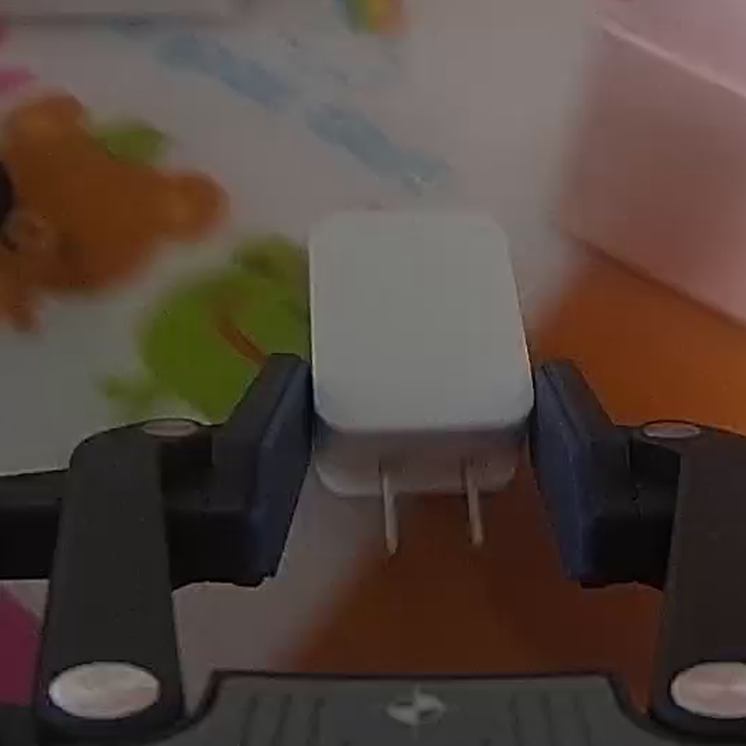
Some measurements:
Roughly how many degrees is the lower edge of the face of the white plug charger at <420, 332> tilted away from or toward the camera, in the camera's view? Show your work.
Normal (right, down, forward): (-0.02, -0.61, -0.79)
Result: toward by 40°
